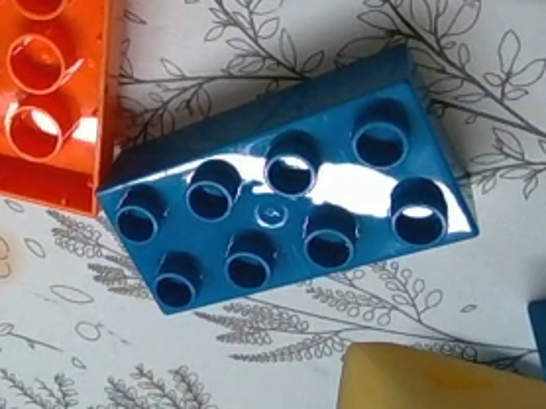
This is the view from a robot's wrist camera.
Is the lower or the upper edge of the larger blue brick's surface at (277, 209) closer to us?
The upper edge
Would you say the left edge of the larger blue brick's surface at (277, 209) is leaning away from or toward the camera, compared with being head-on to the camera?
Away from the camera
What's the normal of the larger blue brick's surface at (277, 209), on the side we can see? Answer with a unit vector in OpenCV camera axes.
x=-0.14, y=0.48, z=-0.86
